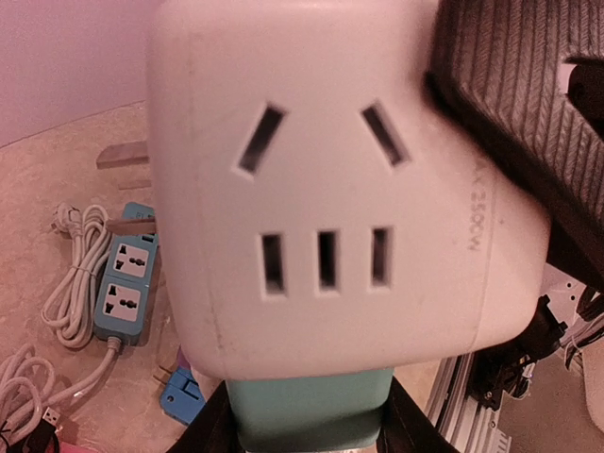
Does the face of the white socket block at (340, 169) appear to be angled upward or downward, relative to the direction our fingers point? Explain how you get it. Normal (right, down, forward): x=0.02, y=0.26, z=-0.97
Fingers: x=0.00, y=-0.44, z=0.90
Result: upward
